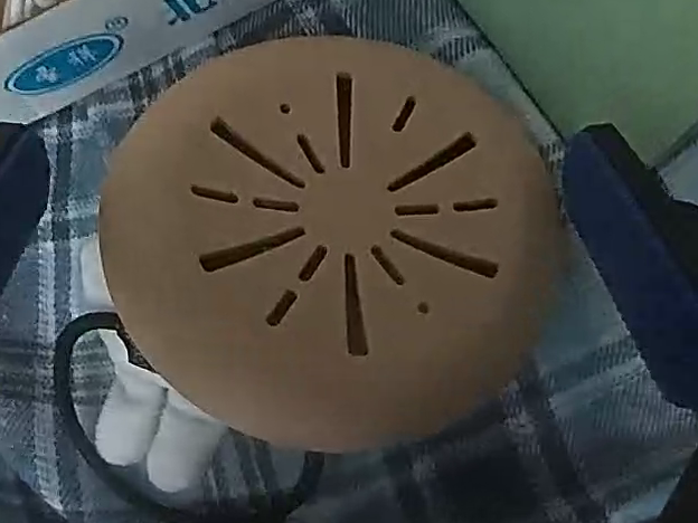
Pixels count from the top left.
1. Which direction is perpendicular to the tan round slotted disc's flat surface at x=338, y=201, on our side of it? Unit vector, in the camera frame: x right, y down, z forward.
[0.15, -0.35, -0.93]
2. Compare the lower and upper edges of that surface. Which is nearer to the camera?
the lower edge
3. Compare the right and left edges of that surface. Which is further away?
the right edge
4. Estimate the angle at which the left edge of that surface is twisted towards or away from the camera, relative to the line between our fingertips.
5° towards the camera
